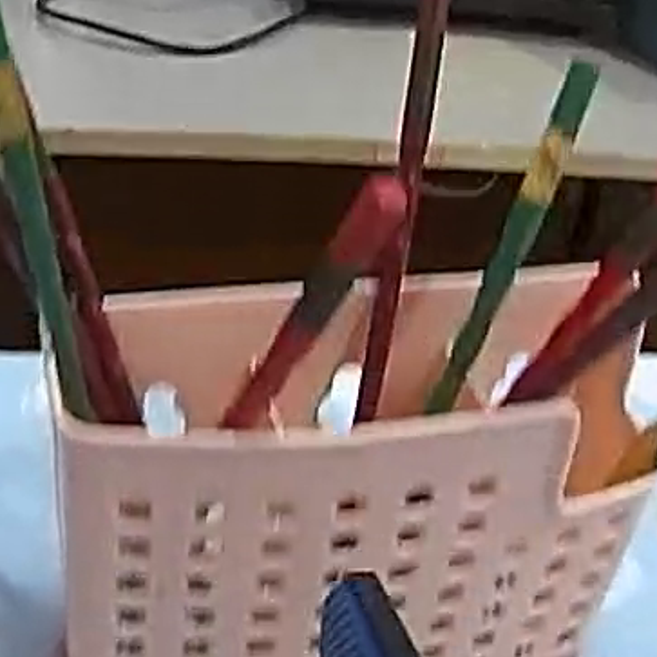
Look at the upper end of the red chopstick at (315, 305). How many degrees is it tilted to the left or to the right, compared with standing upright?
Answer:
19° right
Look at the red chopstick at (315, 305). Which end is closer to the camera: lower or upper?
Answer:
Upper
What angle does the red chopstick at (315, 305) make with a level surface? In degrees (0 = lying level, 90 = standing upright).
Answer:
67°
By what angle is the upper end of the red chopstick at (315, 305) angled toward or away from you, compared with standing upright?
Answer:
14° toward
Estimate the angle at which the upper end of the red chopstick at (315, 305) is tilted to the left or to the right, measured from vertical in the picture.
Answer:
34° right
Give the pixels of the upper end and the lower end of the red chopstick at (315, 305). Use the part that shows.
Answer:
(398, 178) and (230, 431)
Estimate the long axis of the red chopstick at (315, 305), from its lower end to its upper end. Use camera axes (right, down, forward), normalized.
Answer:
[0.42, -0.59, -0.69]
